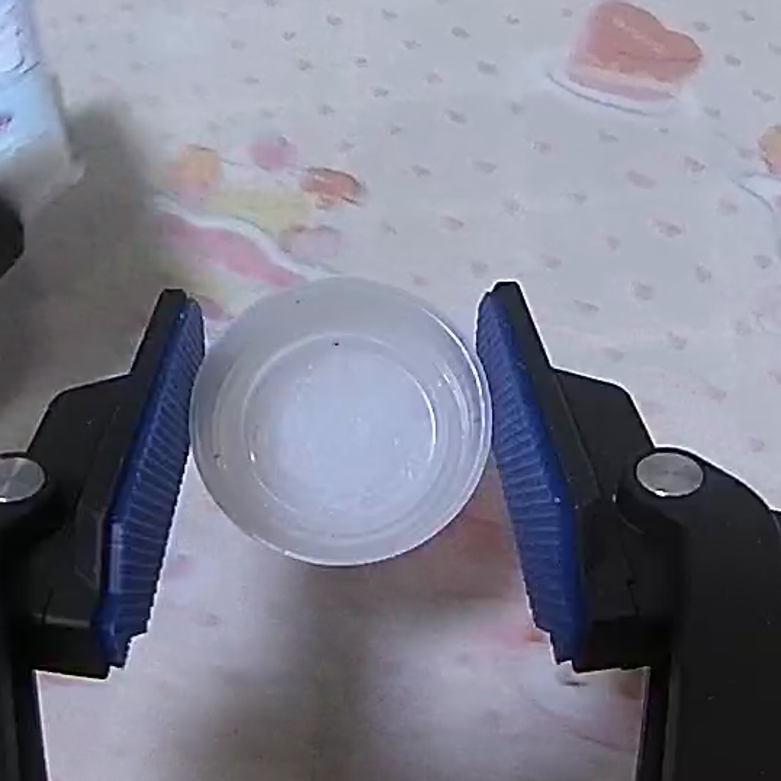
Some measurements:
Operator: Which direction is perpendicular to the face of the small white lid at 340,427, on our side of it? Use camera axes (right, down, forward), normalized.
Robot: [0.00, -0.23, -0.97]
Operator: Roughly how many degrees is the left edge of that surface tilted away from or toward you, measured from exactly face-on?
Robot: Away from me by 3 deg
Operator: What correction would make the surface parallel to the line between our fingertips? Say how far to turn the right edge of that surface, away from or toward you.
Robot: Turn it away from me by 3 deg
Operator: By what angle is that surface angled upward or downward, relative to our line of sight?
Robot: Upward by 11 deg
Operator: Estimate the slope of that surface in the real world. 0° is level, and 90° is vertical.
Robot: 10 deg
